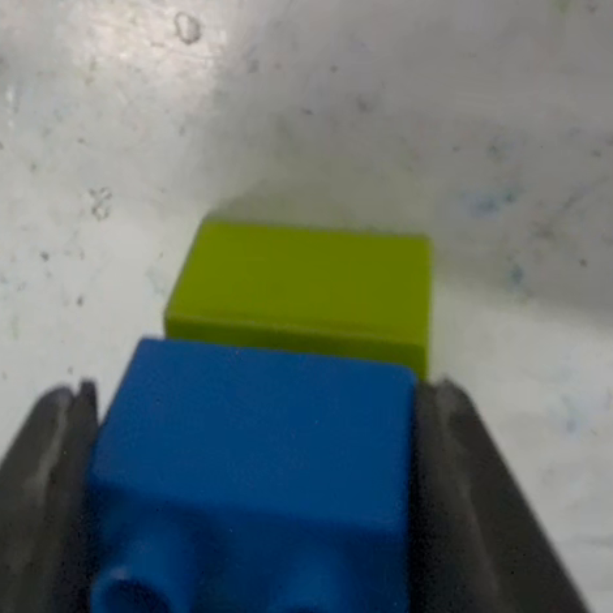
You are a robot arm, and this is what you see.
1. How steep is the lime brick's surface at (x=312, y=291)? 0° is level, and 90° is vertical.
87°.
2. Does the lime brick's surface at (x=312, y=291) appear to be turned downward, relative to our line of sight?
No.
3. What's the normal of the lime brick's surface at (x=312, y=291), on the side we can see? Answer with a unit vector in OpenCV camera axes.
x=0.00, y=-0.75, z=-0.66
